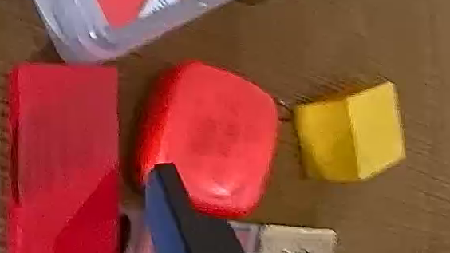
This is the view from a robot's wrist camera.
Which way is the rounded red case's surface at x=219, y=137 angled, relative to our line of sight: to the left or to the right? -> Right.
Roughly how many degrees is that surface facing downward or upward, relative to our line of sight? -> 5 degrees up.
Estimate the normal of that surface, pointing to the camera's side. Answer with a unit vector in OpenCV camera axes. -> [0.51, -0.10, -0.85]
